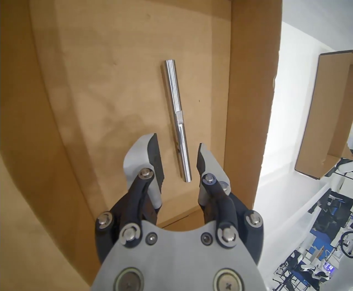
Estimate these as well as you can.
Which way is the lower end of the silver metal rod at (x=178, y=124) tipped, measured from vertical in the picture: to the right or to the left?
Right
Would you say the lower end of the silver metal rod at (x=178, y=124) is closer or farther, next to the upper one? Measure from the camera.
Farther
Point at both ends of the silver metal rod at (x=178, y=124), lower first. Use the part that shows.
(x=187, y=182) and (x=169, y=59)
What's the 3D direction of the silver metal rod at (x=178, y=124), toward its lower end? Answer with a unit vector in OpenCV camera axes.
x=0.15, y=0.91, z=0.38
